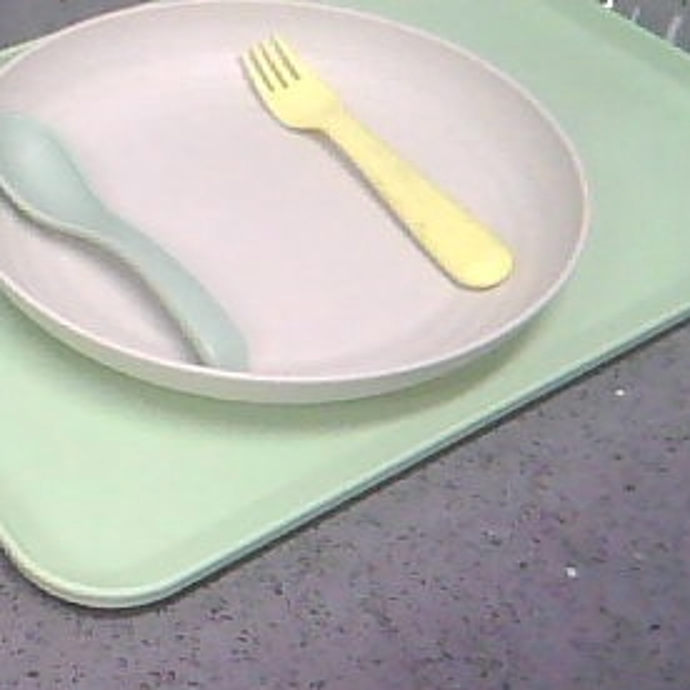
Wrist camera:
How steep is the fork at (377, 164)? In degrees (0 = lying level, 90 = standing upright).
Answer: 2°
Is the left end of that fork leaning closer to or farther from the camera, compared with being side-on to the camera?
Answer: Farther
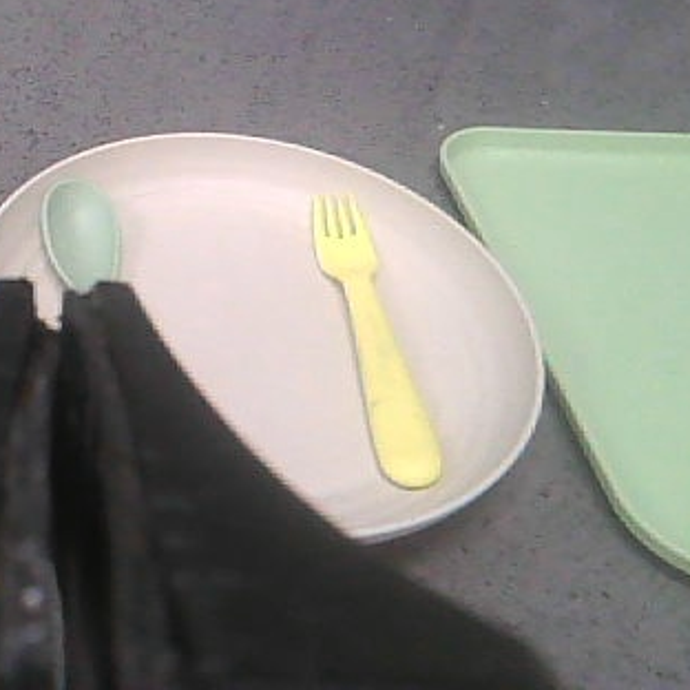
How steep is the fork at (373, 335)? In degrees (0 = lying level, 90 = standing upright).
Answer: 0°
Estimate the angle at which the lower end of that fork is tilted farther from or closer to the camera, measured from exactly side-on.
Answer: Closer by 45°
